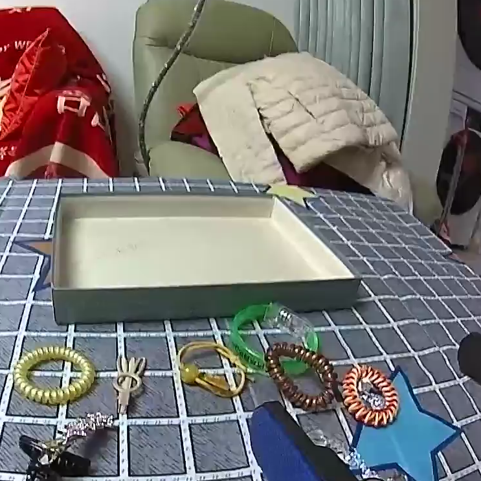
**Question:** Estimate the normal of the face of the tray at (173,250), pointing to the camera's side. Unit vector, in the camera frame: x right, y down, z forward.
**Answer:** [0.18, -0.89, -0.43]

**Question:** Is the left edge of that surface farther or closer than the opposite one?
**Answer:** Closer.

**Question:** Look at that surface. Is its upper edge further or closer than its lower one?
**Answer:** Further.

